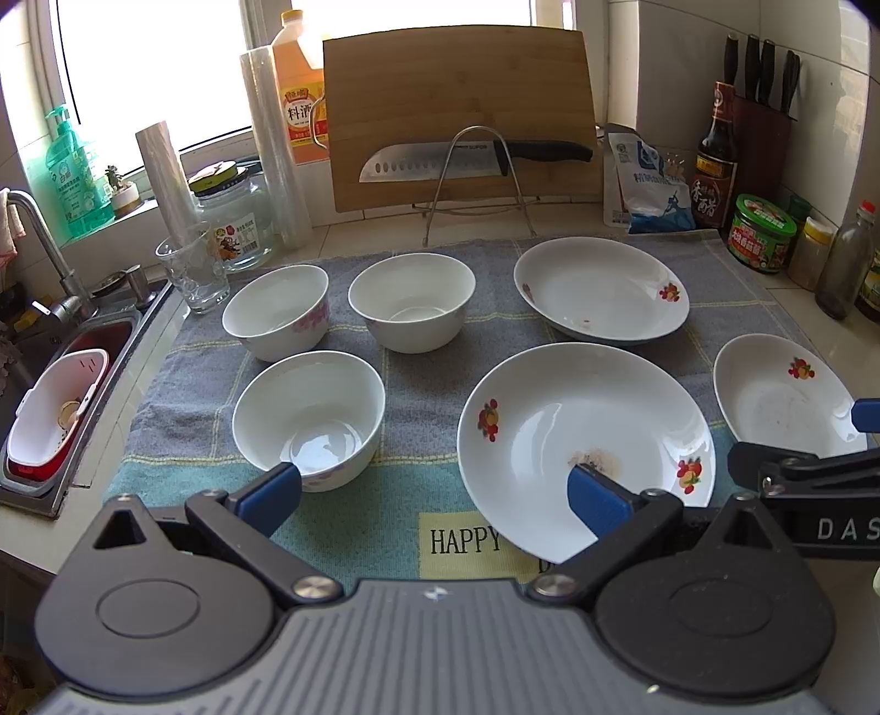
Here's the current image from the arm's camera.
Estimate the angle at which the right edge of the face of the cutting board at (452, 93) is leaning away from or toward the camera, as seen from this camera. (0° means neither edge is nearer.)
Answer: 3° away
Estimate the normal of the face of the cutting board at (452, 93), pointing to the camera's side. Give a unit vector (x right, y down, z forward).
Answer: [0.03, 0.34, -0.94]
